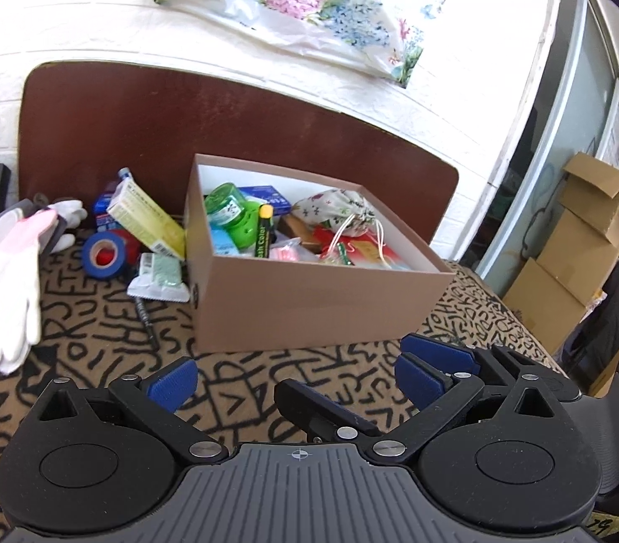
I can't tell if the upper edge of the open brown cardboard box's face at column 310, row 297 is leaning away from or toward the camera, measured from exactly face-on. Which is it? toward
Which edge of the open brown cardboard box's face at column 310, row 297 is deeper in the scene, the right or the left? right
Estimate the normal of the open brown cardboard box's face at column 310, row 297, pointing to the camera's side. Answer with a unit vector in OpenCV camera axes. (0.35, 0.63, -0.69)
